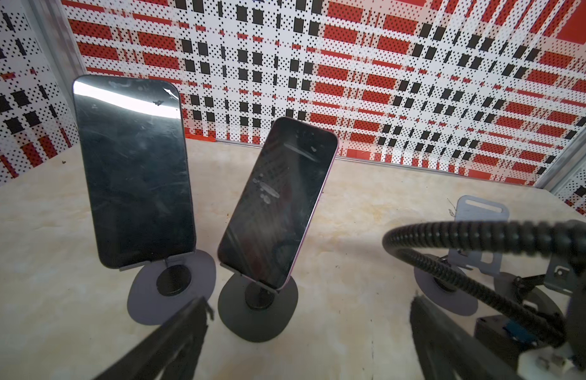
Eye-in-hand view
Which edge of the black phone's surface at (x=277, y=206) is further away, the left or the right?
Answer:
Left.
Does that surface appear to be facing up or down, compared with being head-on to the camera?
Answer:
Up.
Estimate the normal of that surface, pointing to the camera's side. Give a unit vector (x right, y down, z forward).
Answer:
[-0.18, -0.21, -0.96]
